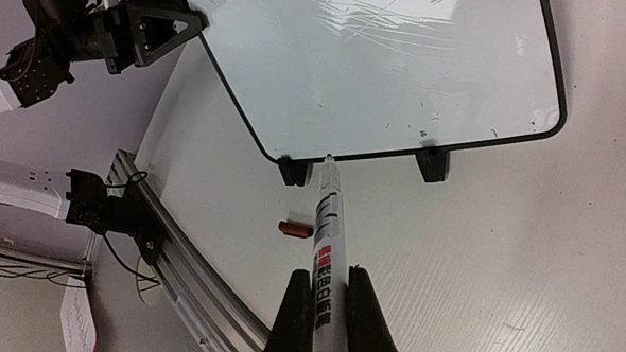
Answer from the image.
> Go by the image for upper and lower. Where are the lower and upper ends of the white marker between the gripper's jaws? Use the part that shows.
(x=330, y=351) and (x=330, y=156)
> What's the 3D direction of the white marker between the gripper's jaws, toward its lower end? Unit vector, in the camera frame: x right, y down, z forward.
x=-0.05, y=0.47, z=-0.88
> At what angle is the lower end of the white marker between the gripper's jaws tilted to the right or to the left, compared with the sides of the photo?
0°
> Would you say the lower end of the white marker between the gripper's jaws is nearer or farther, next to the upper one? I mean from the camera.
nearer
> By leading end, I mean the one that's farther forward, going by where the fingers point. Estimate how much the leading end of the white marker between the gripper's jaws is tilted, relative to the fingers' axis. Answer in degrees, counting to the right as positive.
0
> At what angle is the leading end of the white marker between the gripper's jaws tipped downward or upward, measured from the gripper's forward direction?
10° down
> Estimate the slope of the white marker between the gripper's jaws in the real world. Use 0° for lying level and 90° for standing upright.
37°
